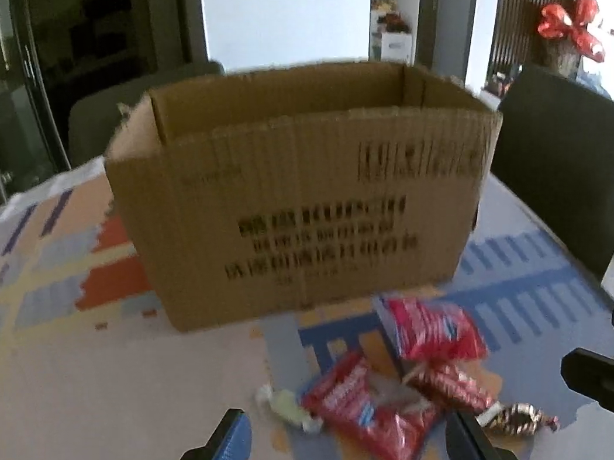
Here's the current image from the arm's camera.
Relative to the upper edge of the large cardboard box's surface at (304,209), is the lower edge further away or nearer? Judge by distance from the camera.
Further away.
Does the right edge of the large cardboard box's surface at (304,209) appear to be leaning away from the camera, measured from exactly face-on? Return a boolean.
True
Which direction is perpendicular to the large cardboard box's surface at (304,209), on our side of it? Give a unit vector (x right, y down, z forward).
x=0.18, y=0.61, z=-0.77
